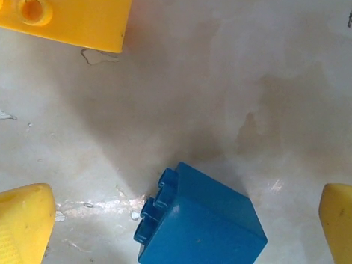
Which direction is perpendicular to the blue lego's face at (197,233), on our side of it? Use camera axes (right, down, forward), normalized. x=-0.03, y=0.25, z=-0.97
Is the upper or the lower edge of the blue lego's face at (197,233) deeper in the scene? Lower
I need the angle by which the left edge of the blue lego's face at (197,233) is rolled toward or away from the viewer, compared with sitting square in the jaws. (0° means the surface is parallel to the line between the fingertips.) 0 degrees
